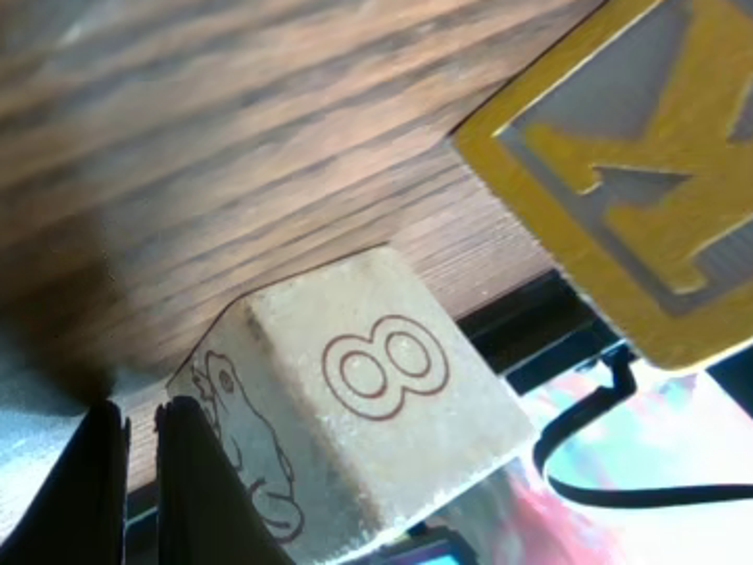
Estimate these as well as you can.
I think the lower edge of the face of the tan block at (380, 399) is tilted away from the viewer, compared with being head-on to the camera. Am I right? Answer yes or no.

no

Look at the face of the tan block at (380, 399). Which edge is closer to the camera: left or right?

left

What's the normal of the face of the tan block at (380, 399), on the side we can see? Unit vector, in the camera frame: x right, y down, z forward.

[0.47, -0.48, -0.74]

